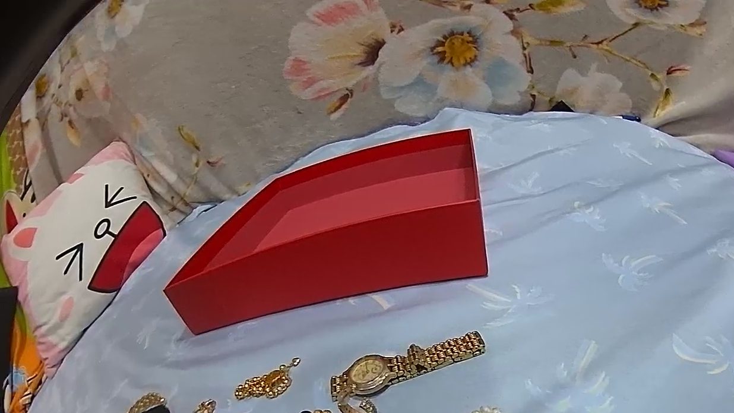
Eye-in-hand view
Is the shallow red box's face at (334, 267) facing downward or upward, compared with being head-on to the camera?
down
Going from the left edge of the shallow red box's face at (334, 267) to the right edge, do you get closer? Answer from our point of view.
yep
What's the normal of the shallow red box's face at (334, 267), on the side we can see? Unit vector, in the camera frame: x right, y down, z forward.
[-0.20, 0.36, -0.91]
